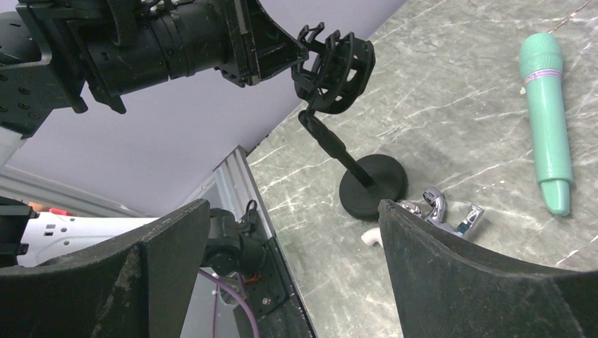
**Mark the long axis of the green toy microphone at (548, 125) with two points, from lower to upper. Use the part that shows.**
(558, 215) and (537, 33)

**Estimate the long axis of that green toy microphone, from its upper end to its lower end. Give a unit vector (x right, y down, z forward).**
x=-0.17, y=0.93, z=-0.32

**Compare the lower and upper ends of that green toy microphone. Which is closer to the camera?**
the lower end

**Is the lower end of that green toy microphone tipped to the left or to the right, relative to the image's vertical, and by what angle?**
7 deg to the right

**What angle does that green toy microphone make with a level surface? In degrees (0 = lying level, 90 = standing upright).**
4 deg

